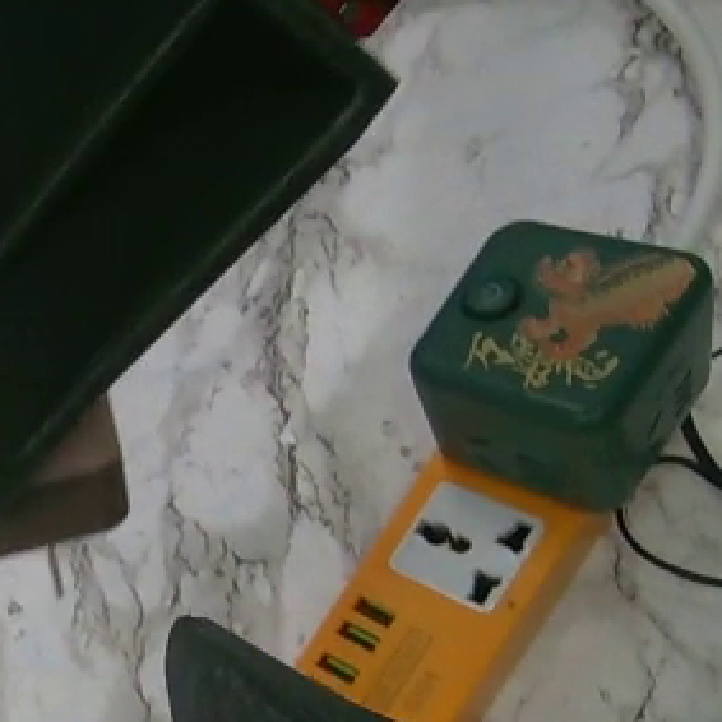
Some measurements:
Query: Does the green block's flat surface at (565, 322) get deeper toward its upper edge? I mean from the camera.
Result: yes
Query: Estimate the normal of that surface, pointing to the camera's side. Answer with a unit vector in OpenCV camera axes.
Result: x=-0.23, y=-0.50, z=-0.83
